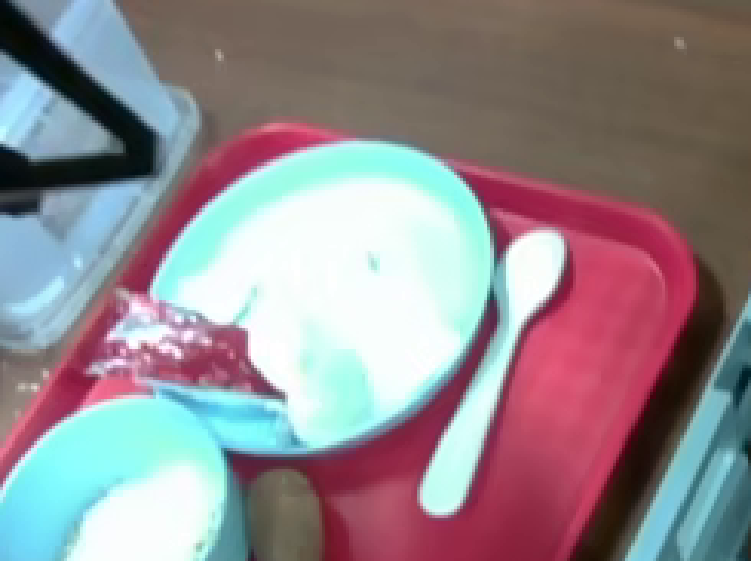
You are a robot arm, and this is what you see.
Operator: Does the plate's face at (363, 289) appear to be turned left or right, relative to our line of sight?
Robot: Left.
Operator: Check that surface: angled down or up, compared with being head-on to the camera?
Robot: Up.
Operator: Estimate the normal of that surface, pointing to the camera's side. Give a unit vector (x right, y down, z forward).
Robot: x=-0.35, y=-0.57, z=-0.74
